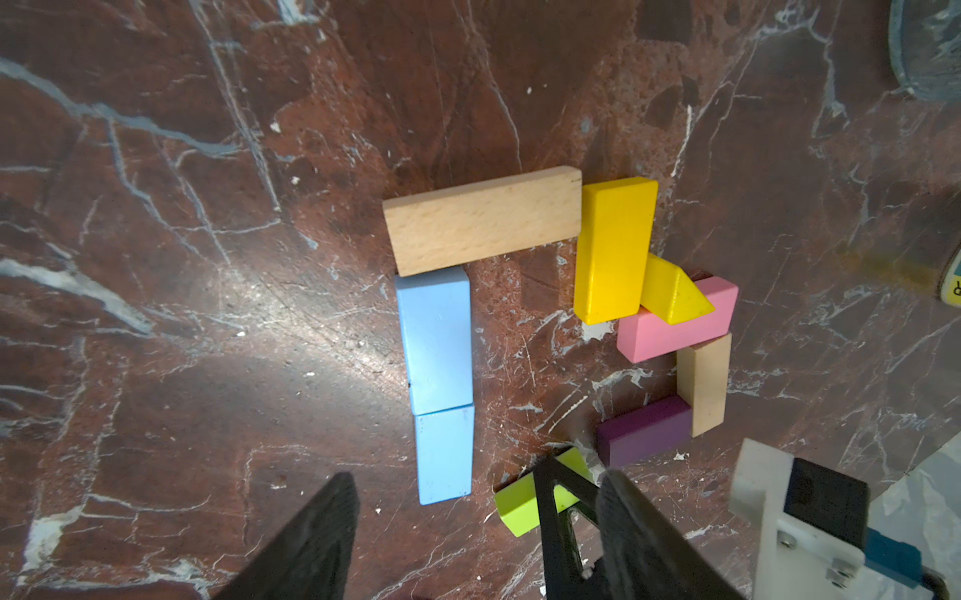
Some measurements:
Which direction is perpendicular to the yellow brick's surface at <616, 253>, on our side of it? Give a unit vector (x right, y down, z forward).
(0.25, 0.45, -0.86)
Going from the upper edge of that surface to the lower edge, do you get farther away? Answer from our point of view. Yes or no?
Yes
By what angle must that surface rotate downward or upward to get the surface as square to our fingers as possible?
0 degrees
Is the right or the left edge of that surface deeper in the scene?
The right edge
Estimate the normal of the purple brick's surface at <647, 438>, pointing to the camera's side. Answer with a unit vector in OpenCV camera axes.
(0.26, 0.40, -0.88)
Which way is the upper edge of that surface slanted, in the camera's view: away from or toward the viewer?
Toward the viewer
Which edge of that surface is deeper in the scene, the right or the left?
The right edge
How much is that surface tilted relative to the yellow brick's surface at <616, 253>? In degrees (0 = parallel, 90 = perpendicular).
3 degrees
